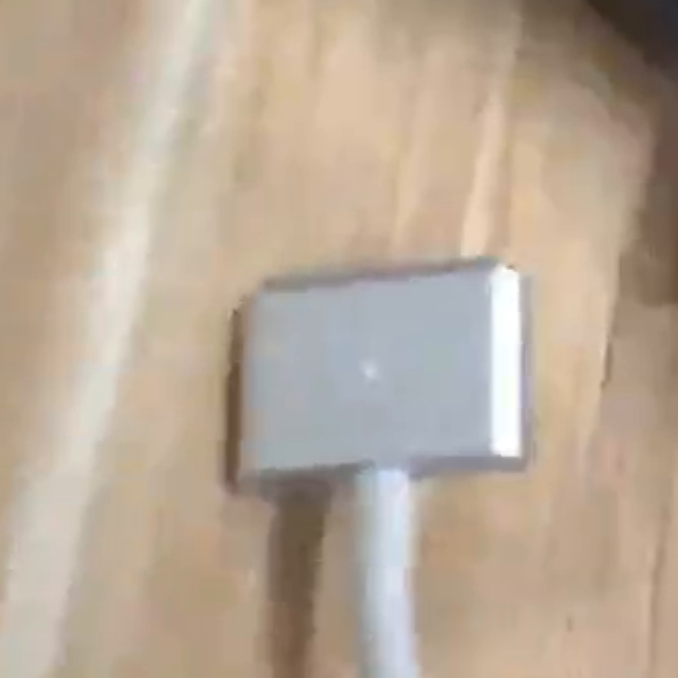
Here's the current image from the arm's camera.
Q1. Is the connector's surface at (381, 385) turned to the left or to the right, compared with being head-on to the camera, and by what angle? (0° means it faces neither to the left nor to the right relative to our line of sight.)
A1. left by 20 deg

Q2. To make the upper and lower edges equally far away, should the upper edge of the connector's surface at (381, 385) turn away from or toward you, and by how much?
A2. turn it toward me by 16 deg

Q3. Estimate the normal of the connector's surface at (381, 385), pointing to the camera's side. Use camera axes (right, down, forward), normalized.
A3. (-0.35, -0.28, -0.90)

